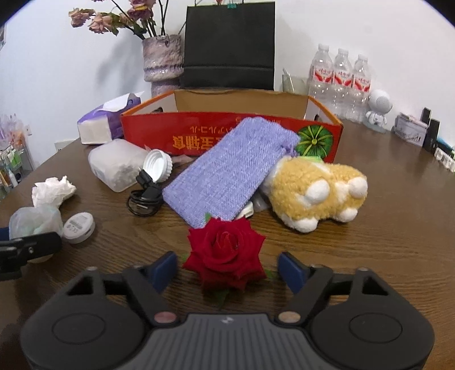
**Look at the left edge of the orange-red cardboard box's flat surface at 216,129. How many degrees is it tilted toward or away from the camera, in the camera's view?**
away by 13°

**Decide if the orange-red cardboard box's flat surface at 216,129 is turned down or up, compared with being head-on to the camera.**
down

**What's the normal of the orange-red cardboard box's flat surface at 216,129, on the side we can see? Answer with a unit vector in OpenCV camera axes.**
[-0.16, 0.58, -0.79]

